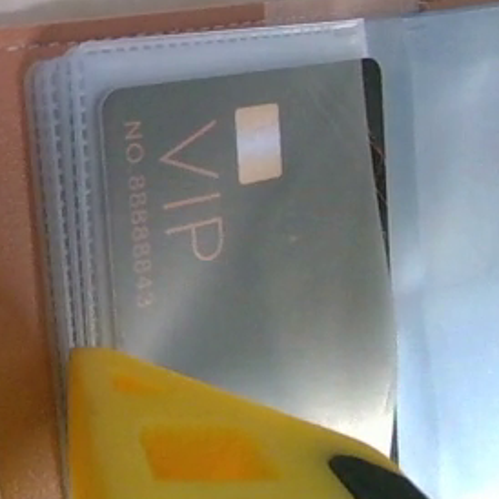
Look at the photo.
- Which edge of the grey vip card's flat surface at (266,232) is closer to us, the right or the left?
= Left.
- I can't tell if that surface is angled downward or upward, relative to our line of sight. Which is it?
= Down.
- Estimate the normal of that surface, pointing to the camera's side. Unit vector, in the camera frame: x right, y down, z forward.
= x=0.71, y=0.18, z=-0.68
